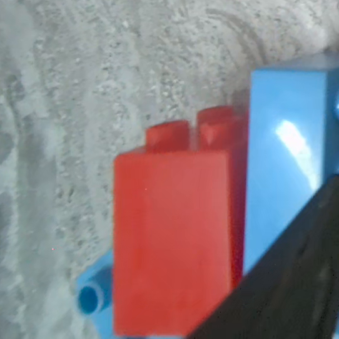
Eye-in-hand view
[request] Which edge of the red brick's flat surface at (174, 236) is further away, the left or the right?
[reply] The left edge.
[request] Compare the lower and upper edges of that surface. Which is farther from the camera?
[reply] The lower edge.
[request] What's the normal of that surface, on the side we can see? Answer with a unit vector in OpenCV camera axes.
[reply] [-0.67, 0.25, -0.69]
